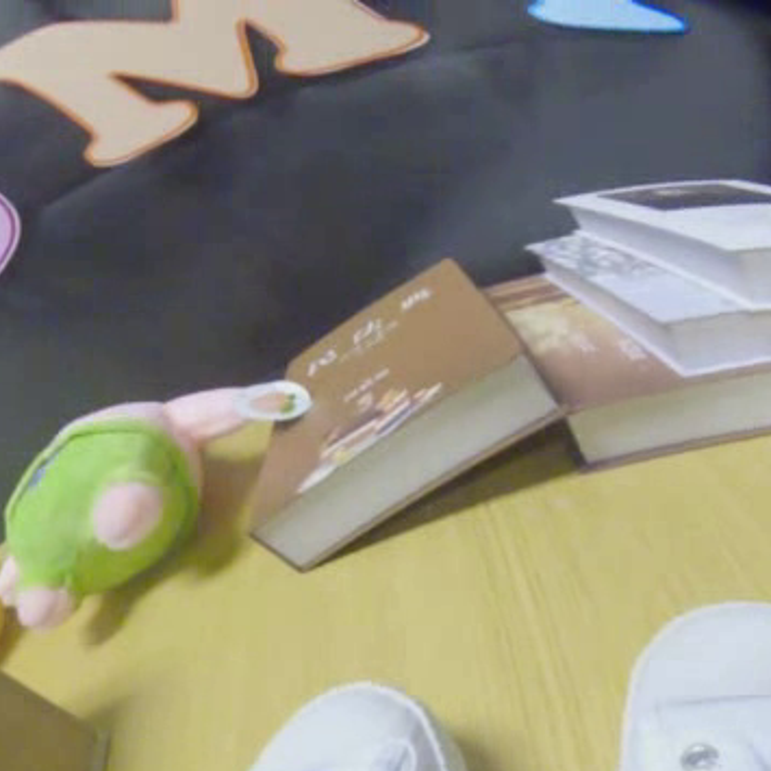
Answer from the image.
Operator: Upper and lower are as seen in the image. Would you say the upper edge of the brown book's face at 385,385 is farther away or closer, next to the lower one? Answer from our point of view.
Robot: Farther away.
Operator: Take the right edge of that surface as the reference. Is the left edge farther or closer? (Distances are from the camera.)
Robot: Farther.
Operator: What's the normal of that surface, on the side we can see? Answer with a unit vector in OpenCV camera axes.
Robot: x=-0.65, y=-0.69, z=-0.31
